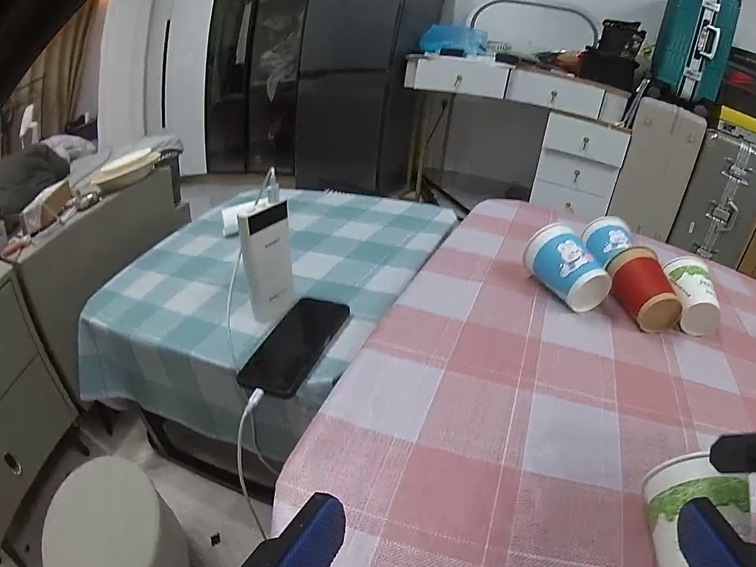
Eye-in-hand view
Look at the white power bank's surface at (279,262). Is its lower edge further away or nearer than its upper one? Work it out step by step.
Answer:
Normal (right, down, forward): (0.77, 0.29, -0.57)
Result: Further away
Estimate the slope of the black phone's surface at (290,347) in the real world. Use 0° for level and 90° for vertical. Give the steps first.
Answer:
Normal (right, down, forward): (0.00, -0.85, -0.52)
Up: (-0.01, -0.86, -0.50)
Result: 1 deg
